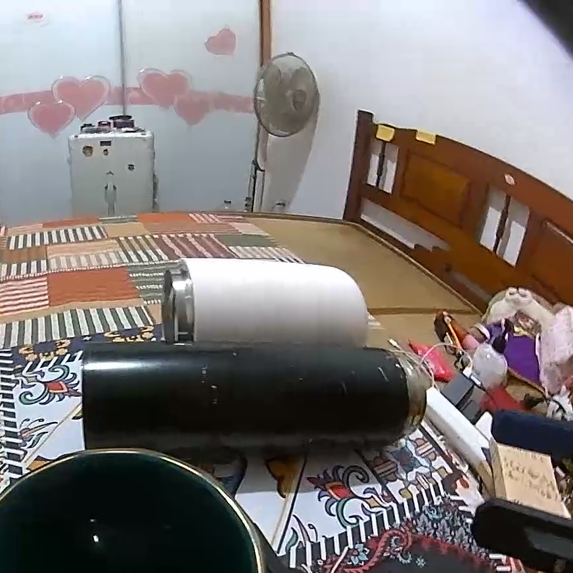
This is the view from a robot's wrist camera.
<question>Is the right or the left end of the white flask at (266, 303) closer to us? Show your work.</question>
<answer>Ends: right (370, 306); left (161, 305)
Axis, left to right (right, down, forward): (0.90, 0.00, 0.44)
Result: left</answer>
